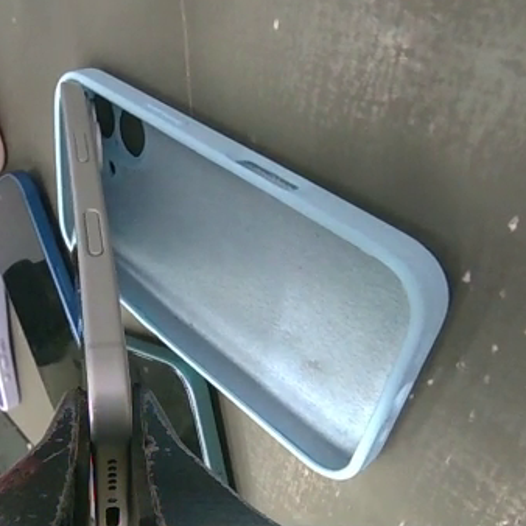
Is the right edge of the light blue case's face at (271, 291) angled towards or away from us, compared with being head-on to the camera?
Towards

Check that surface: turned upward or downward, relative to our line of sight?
Down

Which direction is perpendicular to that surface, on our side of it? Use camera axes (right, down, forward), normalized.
(-0.69, 0.29, -0.67)

